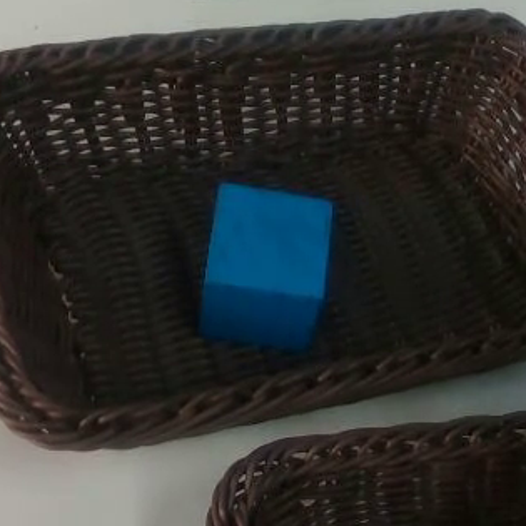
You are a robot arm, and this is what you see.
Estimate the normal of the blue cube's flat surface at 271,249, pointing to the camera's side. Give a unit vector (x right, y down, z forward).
[0.11, -0.52, -0.84]
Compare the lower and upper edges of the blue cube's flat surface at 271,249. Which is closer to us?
Lower.
